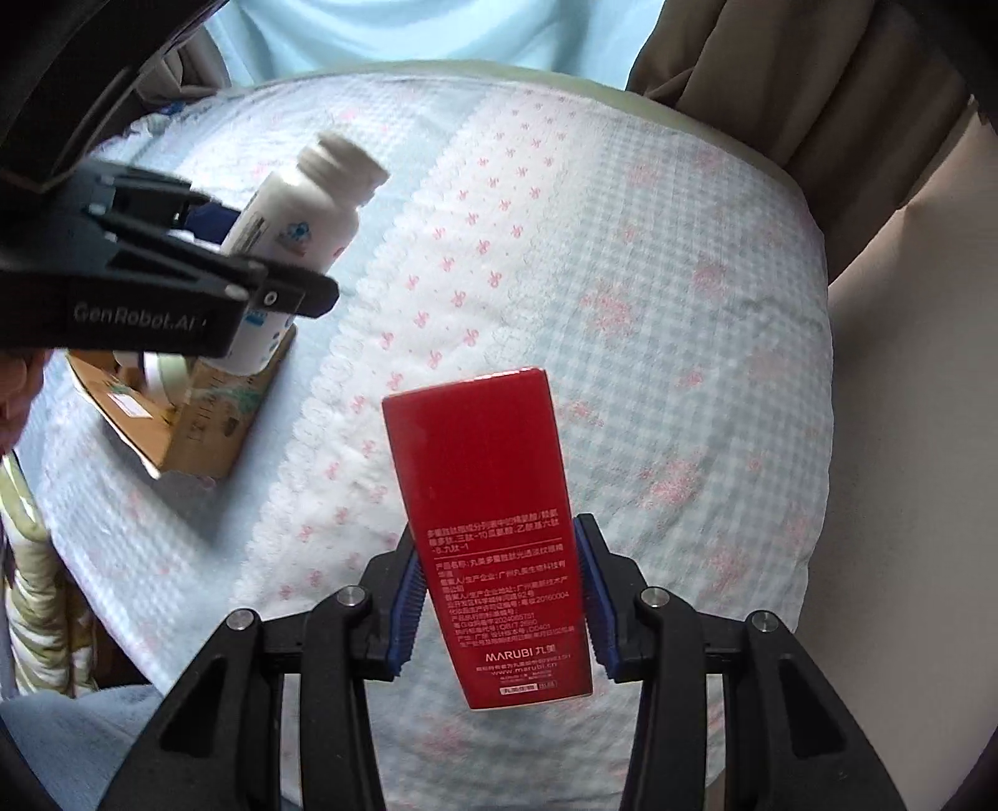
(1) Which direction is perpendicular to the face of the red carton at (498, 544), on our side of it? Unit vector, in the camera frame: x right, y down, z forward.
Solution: x=0.01, y=0.03, z=-1.00
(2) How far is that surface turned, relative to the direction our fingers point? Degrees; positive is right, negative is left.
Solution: 1
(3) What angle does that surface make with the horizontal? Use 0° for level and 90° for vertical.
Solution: 16 degrees
